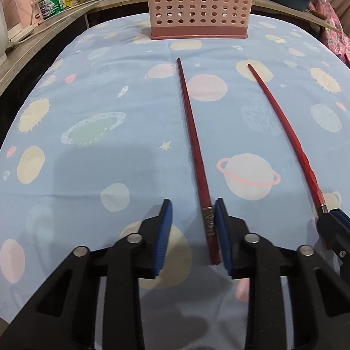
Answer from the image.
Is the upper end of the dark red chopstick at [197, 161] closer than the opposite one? No
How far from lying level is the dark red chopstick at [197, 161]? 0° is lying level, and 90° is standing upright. 0°
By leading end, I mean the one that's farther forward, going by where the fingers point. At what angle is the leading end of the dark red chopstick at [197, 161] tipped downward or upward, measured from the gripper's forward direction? 44° up
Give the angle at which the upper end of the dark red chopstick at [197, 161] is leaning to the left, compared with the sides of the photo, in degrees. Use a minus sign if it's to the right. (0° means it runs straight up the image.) 11
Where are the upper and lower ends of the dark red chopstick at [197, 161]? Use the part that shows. [178, 58] and [216, 264]
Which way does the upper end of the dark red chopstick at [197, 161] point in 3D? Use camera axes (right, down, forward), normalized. [-0.10, -0.90, 0.43]
